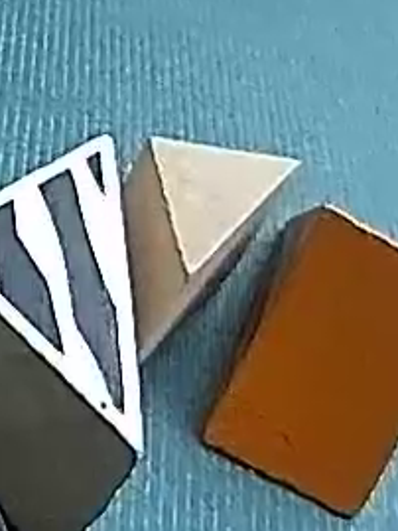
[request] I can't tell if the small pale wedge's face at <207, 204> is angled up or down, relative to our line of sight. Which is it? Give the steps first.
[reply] Normal (right, down, forward): x=0.39, y=-0.62, z=-0.68
Result: up
